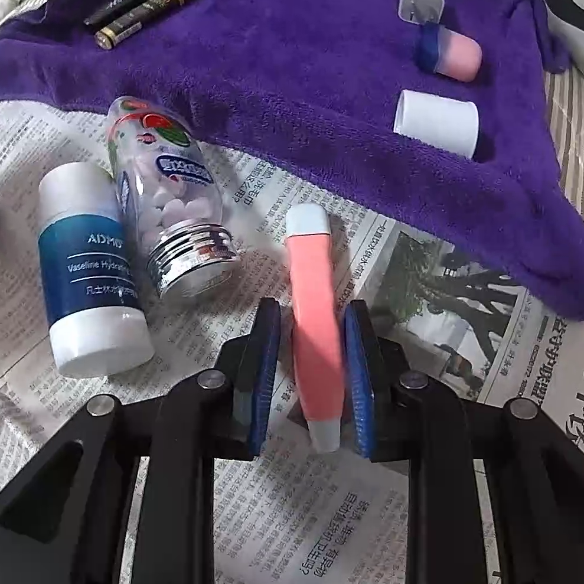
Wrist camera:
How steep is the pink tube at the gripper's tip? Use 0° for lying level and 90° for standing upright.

2°

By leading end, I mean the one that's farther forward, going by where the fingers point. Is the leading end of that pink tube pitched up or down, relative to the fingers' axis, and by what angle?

50° up

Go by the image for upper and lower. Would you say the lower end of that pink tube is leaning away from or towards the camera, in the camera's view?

Towards

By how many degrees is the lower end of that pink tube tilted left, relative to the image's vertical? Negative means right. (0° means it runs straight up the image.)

-4

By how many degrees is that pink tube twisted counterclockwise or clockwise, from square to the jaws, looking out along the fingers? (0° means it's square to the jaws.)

5° counterclockwise

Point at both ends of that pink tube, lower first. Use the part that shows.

<324, 452> and <308, 203>

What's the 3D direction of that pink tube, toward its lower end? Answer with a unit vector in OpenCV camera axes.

(0.04, 0.97, -0.24)

